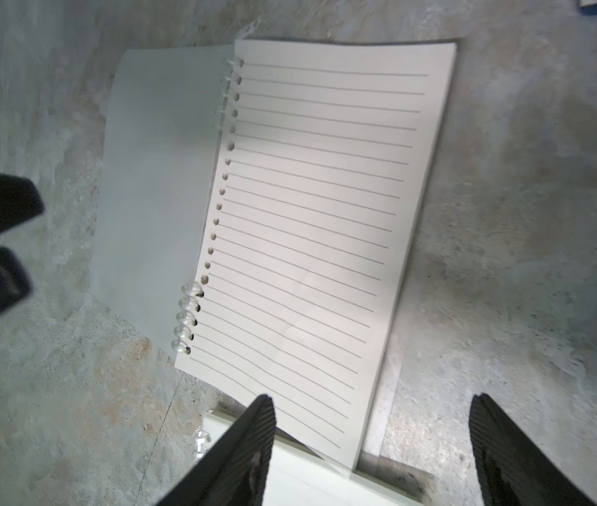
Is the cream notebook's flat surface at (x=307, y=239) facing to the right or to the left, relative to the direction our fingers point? Left.
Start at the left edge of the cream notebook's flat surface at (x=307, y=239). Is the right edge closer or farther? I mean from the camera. Closer.
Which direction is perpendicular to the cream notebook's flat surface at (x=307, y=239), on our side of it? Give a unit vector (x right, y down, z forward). (-0.59, -0.01, -0.81)
